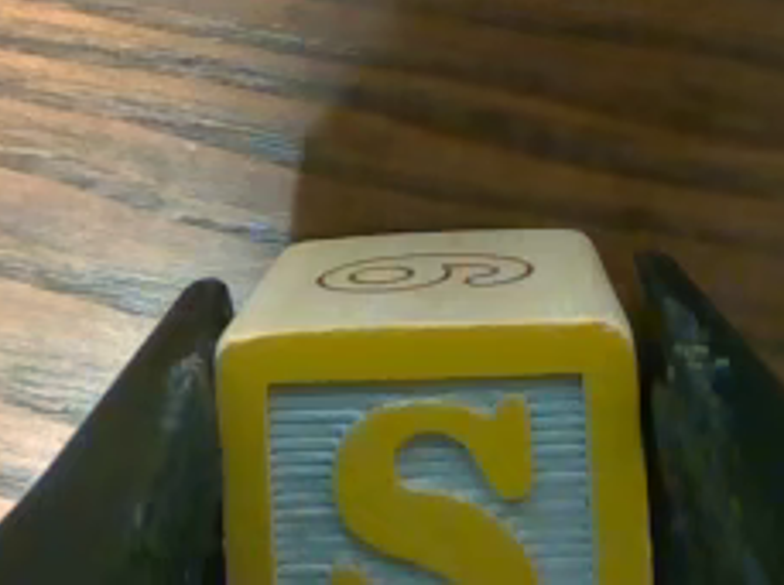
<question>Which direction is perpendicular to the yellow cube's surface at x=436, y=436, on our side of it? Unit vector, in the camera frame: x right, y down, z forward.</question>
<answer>x=-0.04, y=0.25, z=-0.97</answer>
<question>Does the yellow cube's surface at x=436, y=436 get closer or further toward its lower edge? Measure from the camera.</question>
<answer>Further.</answer>
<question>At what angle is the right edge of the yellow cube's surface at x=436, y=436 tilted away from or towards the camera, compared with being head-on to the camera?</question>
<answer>0 deg.</answer>
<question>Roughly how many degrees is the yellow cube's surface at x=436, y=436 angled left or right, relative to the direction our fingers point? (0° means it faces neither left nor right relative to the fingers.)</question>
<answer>Left by 2 deg.</answer>
